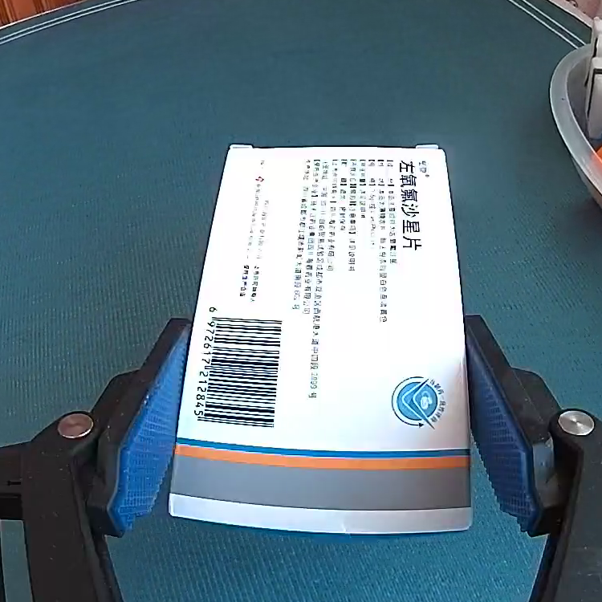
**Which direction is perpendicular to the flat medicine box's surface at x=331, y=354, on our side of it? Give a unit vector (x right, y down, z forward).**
(-0.07, -0.38, -0.92)

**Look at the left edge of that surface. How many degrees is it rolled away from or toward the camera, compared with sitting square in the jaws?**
2° away from the camera.

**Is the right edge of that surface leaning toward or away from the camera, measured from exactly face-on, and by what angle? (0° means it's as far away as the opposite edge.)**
1° toward the camera.

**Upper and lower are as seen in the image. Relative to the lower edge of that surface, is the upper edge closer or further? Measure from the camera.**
Further.

